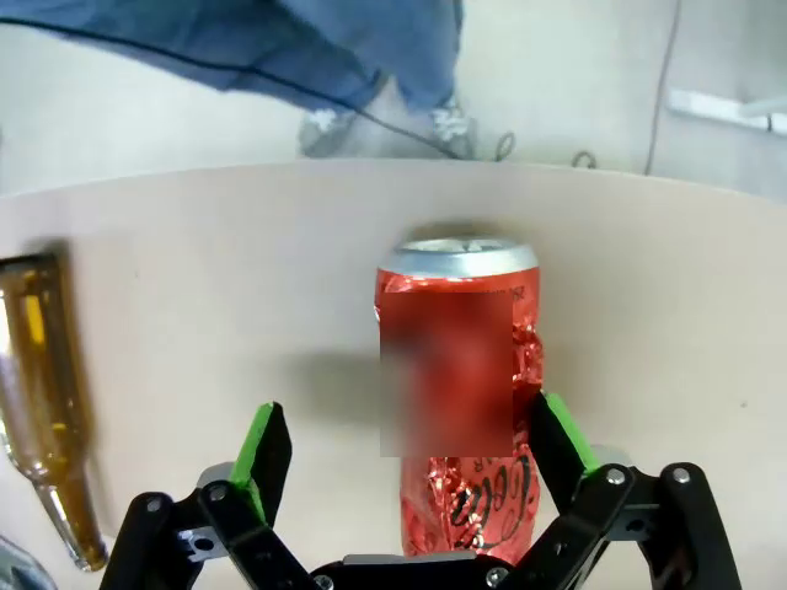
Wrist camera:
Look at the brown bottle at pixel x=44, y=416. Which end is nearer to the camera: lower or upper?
Upper
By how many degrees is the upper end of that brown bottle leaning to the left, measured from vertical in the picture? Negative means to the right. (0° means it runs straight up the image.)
12
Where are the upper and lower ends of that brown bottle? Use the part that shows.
x=24, y=255 and x=92, y=570
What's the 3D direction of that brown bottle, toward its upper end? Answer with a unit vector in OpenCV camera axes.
x=0.07, y=-0.98, z=-0.17
